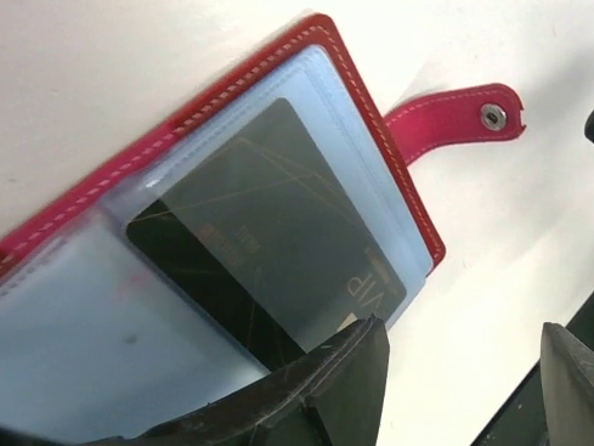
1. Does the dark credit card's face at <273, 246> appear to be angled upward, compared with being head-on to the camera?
no
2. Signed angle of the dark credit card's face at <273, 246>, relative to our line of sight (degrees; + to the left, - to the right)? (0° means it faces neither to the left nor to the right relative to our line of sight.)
-34
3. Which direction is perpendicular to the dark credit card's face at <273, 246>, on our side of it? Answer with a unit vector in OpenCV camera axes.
[0.58, 0.14, -0.81]
